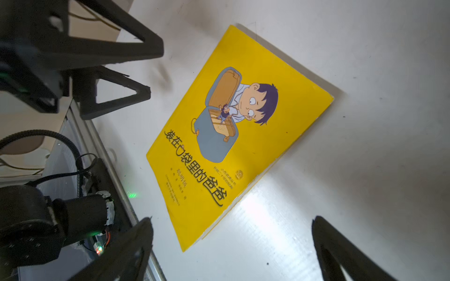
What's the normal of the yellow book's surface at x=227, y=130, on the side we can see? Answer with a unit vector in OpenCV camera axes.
(-0.48, -0.10, -0.87)
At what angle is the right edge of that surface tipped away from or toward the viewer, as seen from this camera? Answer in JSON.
{"direction": "toward", "degrees": 28}
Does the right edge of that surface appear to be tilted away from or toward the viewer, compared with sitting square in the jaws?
Toward
